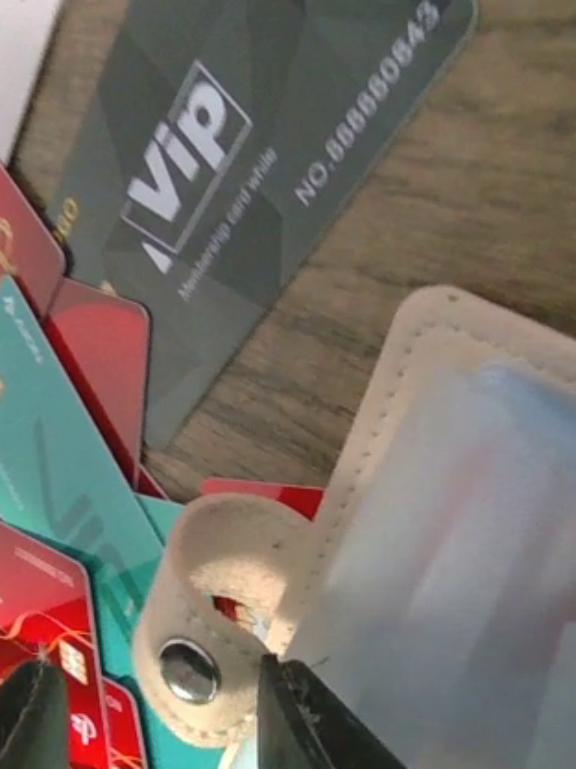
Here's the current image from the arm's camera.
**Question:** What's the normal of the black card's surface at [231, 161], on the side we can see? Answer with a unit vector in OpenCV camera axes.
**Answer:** (-0.63, 0.16, -0.76)

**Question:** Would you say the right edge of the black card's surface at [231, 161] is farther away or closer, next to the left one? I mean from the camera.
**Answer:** closer

